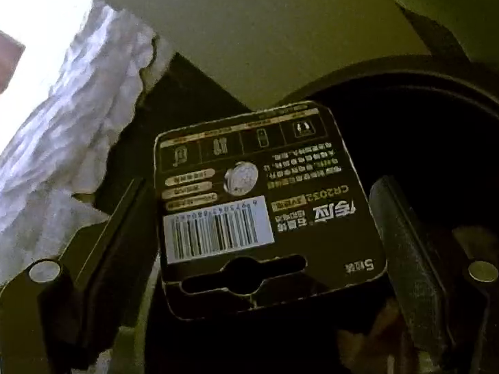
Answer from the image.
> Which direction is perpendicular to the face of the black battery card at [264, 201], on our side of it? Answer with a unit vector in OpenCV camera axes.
x=-0.08, y=-0.53, z=-0.84
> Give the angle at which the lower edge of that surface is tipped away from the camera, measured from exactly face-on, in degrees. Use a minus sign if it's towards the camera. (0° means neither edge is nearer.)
-30
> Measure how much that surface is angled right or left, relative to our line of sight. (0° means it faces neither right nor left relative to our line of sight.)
left by 3 degrees
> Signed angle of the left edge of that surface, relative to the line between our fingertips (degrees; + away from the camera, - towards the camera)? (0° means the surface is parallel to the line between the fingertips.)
4
